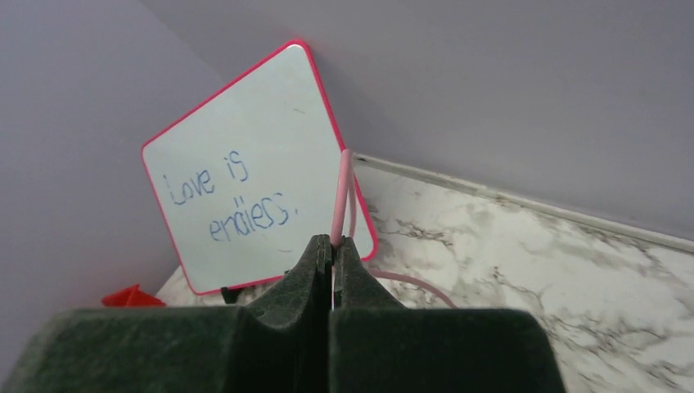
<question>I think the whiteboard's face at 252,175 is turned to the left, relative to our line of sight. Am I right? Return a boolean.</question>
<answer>true</answer>
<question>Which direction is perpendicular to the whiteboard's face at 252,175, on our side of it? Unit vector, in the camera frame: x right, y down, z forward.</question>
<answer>[-0.49, 0.20, -0.85]</answer>
